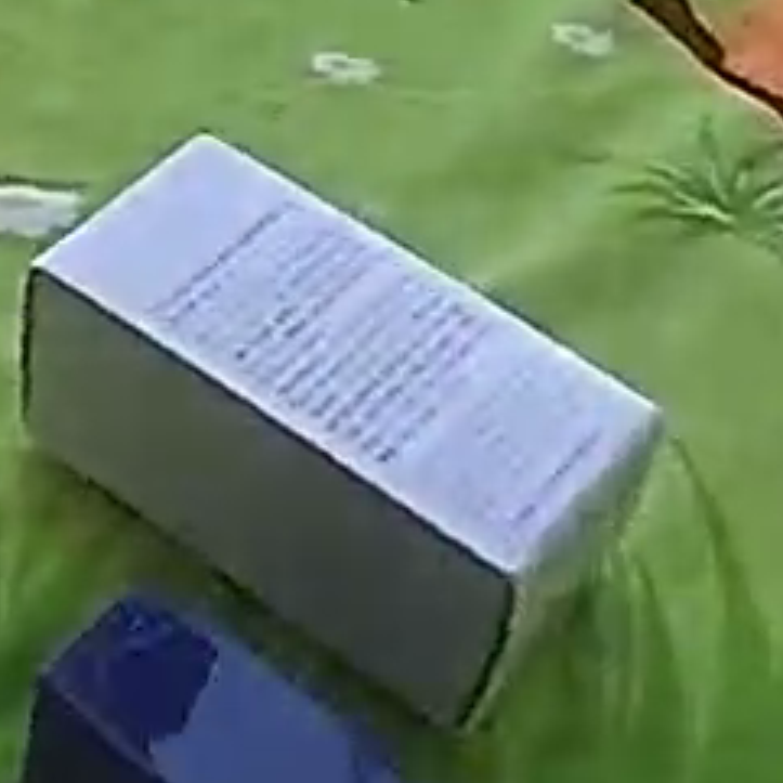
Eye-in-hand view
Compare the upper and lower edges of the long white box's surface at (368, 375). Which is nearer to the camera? the lower edge
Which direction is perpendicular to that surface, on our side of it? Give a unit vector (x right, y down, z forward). [0.17, -0.68, -0.72]
